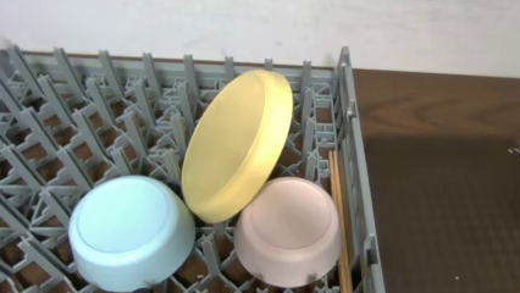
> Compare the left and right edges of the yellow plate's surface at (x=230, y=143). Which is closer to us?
right
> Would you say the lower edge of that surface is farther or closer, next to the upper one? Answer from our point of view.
closer
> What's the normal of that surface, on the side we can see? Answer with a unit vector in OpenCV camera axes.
x=-0.77, y=-0.41, z=-0.49
